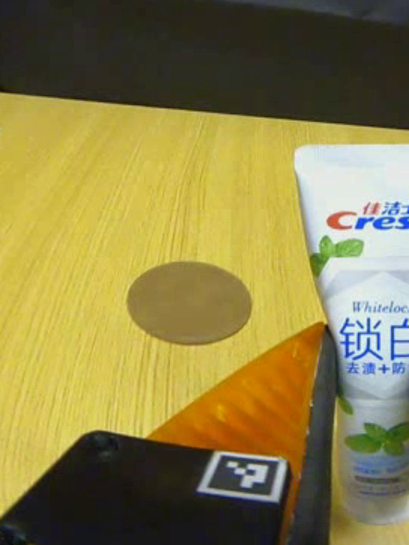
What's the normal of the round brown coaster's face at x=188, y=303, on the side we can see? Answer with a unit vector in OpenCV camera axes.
x=0.03, y=-0.71, z=-0.70
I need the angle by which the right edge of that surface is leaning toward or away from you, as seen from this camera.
0 degrees.
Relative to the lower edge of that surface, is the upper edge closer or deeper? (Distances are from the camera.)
Deeper.
